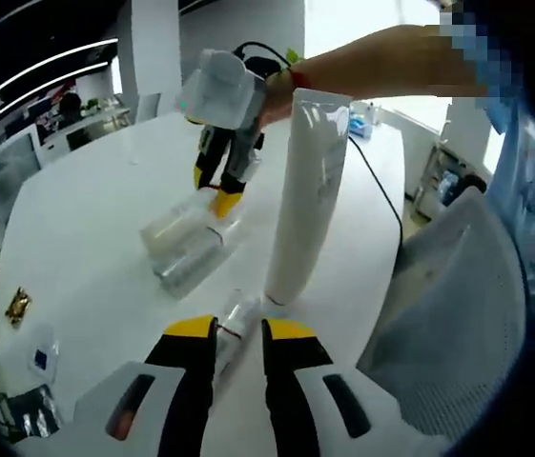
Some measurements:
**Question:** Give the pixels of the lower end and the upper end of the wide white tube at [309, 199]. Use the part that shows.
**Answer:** [279, 305] and [324, 91]

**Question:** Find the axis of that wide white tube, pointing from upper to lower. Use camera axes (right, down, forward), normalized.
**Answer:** (-0.08, 0.76, 0.65)

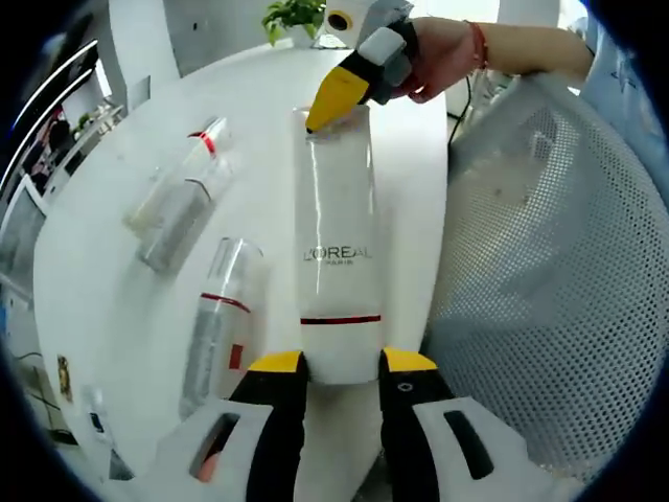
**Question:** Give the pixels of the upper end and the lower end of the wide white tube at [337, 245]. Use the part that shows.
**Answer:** [332, 107] and [342, 384]

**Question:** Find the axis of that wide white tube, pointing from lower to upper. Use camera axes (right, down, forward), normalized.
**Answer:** (-0.03, -0.99, 0.17)

